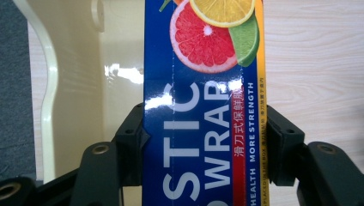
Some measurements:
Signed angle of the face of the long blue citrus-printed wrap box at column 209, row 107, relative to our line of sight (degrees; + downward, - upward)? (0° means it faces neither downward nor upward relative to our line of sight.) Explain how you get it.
Normal (right, down, forward): x=0.01, y=-0.10, z=-0.99
Result: -4
